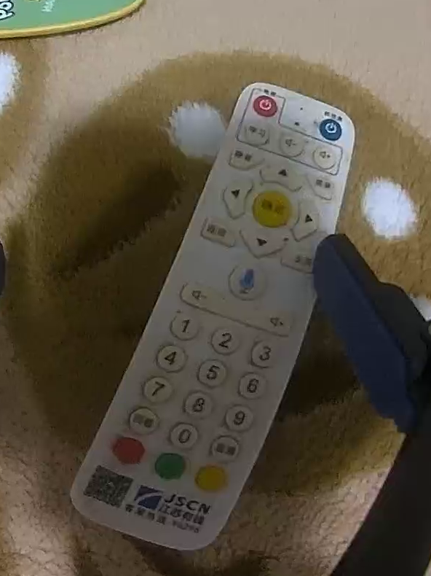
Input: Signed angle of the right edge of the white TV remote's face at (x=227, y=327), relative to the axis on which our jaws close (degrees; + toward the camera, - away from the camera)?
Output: 4
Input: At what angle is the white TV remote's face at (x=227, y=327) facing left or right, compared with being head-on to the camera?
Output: 5 degrees right
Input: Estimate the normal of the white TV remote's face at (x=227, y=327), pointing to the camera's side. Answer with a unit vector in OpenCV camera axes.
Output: x=0.06, y=-0.17, z=-0.98
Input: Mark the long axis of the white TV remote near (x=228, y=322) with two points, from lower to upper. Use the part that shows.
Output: (x=136, y=540) and (x=296, y=91)
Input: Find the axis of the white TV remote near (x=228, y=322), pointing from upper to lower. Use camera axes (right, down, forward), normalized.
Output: x=-0.31, y=0.93, z=-0.18
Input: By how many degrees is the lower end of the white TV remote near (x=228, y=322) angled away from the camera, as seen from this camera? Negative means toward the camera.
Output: -9
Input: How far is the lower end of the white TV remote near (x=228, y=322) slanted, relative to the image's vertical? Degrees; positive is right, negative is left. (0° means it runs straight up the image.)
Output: -20
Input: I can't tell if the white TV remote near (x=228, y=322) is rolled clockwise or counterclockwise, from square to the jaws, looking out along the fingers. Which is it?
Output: clockwise
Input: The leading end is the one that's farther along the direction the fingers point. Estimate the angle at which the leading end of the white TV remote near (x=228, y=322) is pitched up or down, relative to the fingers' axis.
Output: 45 degrees up
